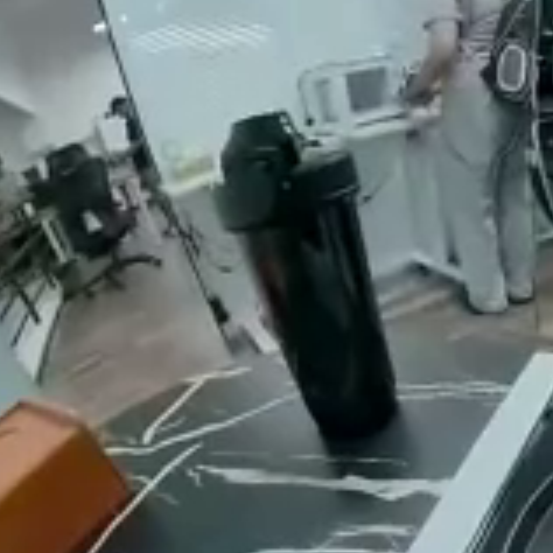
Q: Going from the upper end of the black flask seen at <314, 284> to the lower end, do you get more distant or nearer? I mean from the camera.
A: more distant
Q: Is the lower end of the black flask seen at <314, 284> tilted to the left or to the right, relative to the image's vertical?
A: to the right
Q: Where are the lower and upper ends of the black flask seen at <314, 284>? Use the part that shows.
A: <365, 441> and <265, 112>
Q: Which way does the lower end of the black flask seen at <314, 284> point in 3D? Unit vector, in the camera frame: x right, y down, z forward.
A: [0.30, 0.89, 0.35]
